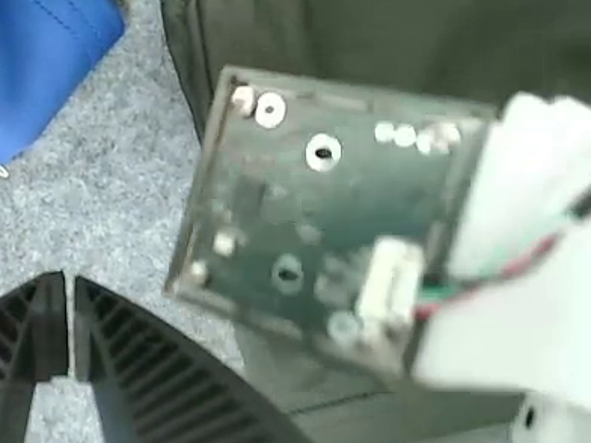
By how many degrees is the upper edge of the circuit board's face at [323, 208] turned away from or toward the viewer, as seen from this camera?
2° toward the viewer
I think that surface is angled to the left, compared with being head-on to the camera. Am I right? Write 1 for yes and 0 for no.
1
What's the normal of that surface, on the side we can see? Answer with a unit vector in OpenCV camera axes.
x=-0.25, y=0.05, z=-0.97
